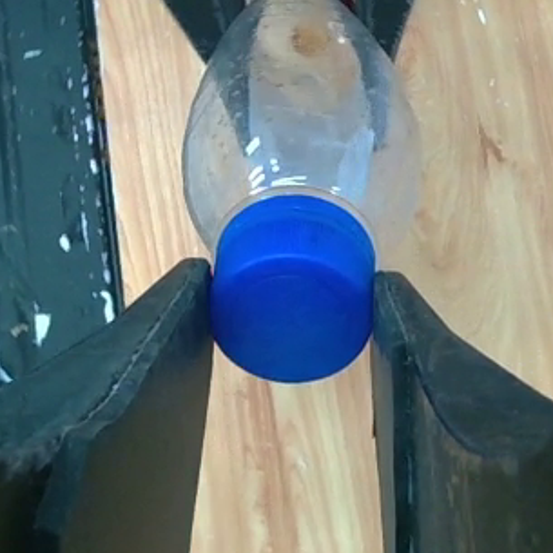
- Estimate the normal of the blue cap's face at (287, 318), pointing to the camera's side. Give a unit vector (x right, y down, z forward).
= (-0.04, 0.50, -0.87)
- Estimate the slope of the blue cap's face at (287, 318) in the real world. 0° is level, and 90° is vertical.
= 32°
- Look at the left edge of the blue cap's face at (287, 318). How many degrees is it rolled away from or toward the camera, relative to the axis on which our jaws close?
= 1° toward
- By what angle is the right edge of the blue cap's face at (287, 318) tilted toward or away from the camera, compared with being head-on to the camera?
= 2° toward
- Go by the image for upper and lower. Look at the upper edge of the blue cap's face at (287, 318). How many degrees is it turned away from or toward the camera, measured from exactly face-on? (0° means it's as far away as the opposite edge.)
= 33° toward
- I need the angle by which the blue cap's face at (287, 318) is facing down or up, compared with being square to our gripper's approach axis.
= 27° up
